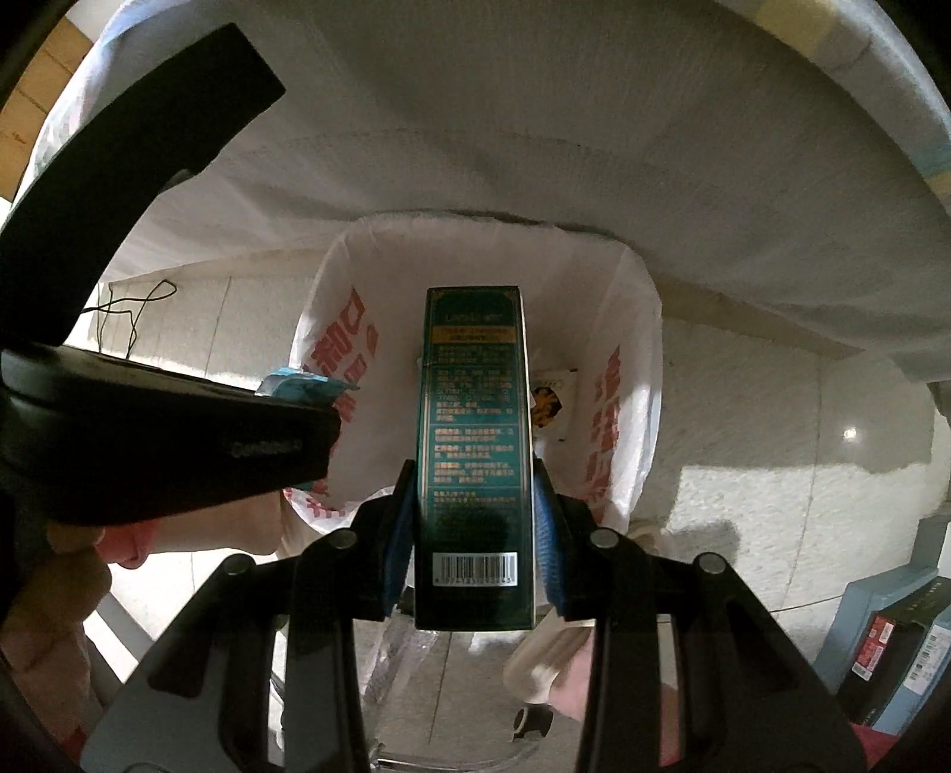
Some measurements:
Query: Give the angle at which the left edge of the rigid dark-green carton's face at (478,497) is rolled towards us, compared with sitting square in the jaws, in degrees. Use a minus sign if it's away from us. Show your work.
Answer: Normal (right, down, forward): x=0.00, y=-0.42, z=-0.91
Line between the fingertips: x=1.00, y=0.00, z=0.00
Result: 0
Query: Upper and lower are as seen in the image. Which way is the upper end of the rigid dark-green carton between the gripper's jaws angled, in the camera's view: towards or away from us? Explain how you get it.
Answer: Ends: upper (473,284); lower (473,631)
Axis, lower to upper (right, down, forward): x=0.00, y=-0.91, z=0.41
Result: away from us
